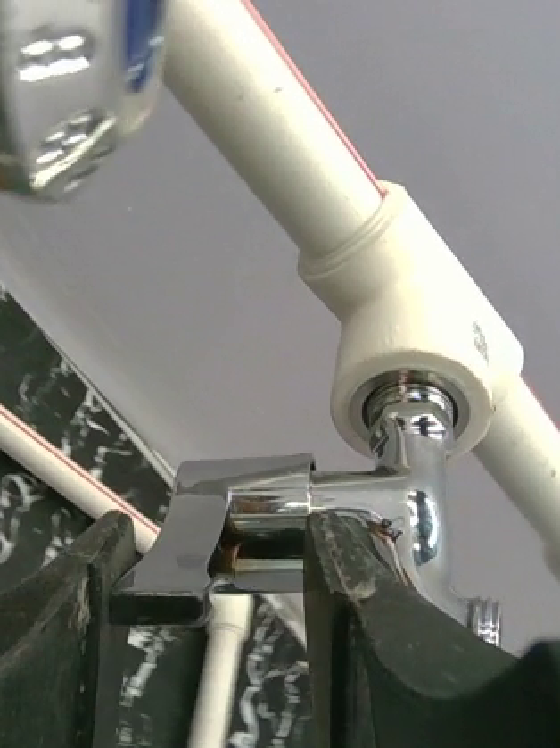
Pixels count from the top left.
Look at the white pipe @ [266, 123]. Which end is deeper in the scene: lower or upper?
Lower.

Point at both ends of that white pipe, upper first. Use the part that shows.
[164, 8] and [358, 229]

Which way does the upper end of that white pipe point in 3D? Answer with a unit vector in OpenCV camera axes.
x=-0.65, y=-0.60, z=-0.47

